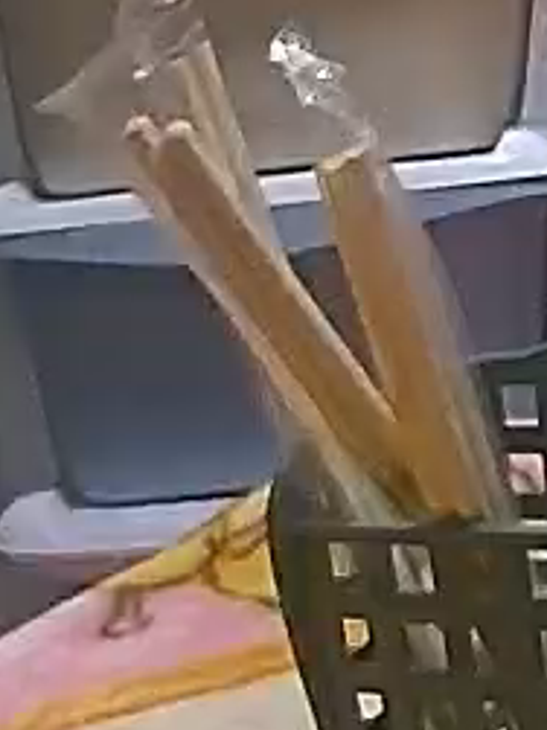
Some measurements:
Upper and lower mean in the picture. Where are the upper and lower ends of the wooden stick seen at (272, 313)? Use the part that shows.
(146, 110) and (407, 512)
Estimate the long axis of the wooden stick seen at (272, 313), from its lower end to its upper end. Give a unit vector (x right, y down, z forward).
[-0.55, -0.78, -0.31]
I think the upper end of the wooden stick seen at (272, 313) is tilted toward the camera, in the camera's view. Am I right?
yep
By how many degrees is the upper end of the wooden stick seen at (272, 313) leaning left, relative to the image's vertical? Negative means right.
33
